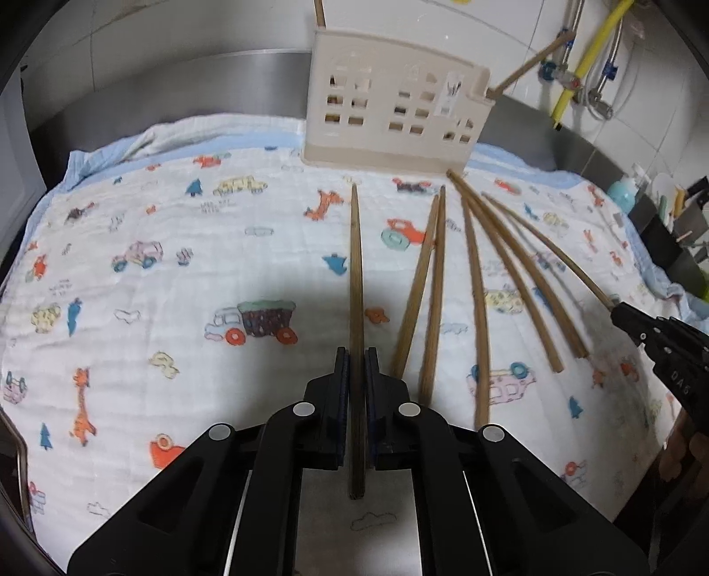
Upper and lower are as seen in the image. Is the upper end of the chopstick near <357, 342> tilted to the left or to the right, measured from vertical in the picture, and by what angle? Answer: 1 degree to the left
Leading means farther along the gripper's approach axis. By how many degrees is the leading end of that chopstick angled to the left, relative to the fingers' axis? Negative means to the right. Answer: 1
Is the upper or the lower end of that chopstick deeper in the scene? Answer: The upper end
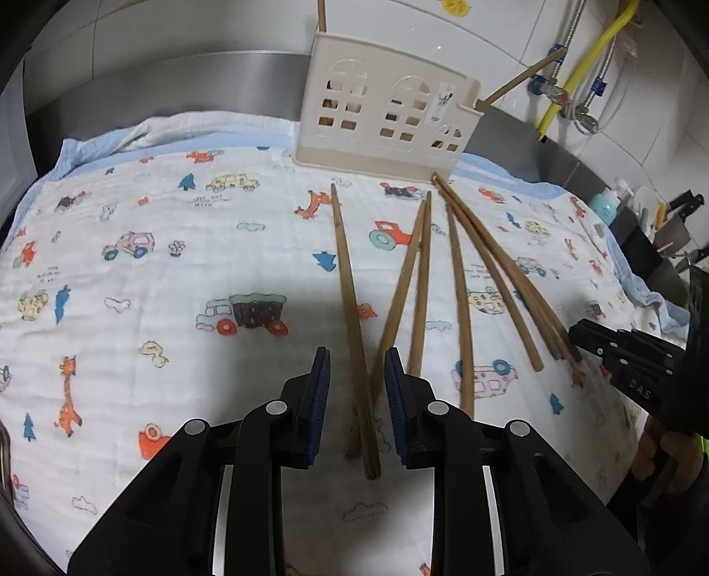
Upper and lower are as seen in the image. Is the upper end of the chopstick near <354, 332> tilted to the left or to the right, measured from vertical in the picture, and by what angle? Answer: 8 degrees to the left
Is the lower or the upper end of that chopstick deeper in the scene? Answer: The upper end
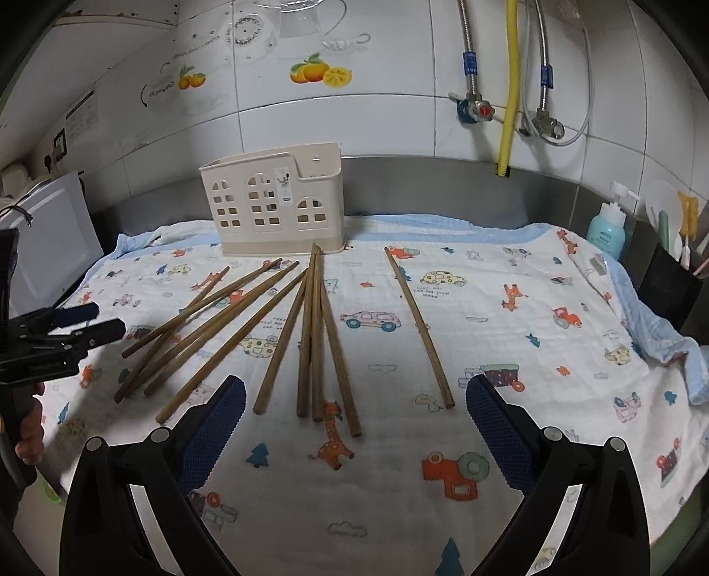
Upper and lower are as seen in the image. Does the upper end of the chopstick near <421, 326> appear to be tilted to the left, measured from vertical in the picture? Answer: Yep
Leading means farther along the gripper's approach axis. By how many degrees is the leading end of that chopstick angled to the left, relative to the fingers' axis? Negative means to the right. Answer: 7
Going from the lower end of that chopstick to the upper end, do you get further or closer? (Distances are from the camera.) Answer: Further
